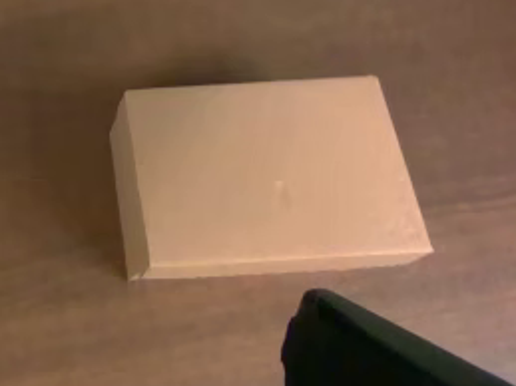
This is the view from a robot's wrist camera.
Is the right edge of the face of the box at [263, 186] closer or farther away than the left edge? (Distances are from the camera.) farther away
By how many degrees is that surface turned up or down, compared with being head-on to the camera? up by 19°
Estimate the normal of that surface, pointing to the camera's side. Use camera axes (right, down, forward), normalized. x=0.31, y=-0.29, z=-0.90
